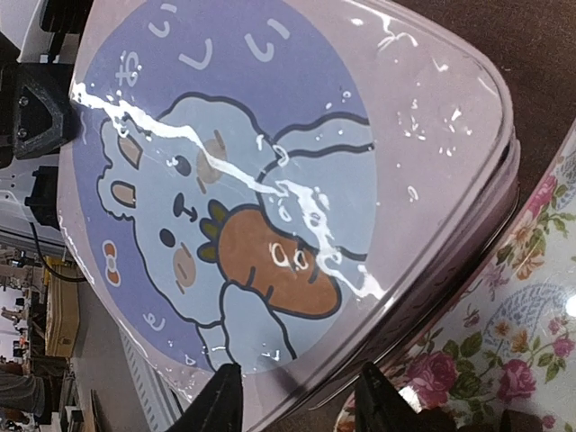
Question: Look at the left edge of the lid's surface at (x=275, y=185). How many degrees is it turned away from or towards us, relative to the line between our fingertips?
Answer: Away from us by 23°

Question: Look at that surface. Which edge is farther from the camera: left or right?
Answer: The left edge

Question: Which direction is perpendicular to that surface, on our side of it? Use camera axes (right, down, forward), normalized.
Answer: x=-0.42, y=0.18, z=-0.89

